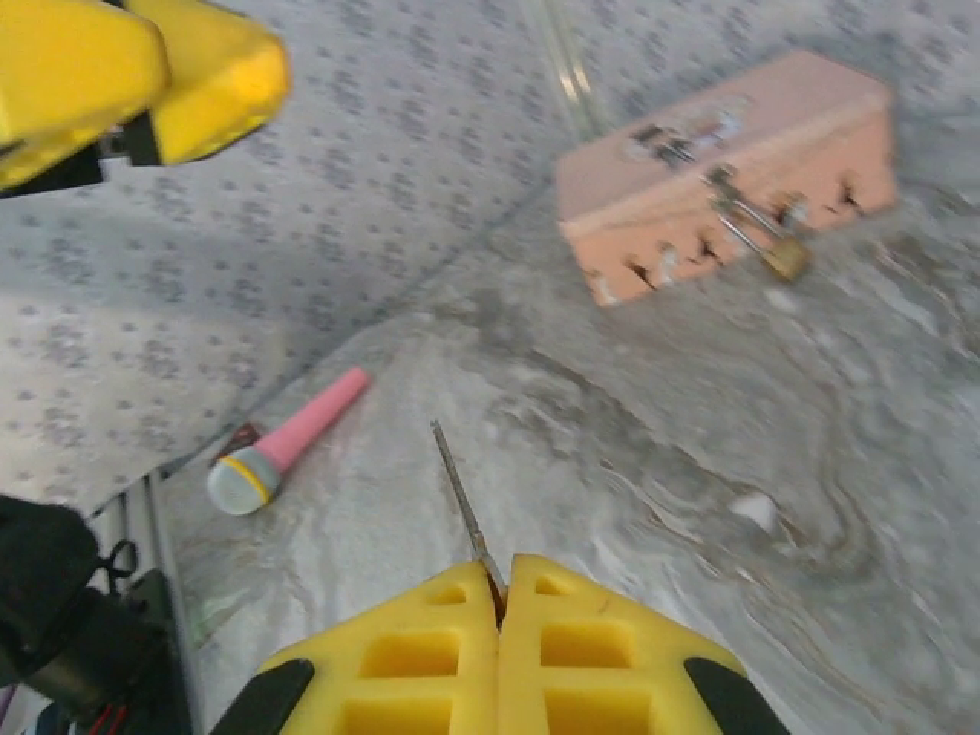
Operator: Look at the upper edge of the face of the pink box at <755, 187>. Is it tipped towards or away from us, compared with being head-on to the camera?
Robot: towards
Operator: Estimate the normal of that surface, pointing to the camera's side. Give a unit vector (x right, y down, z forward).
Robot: [-0.05, 0.62, -0.79]
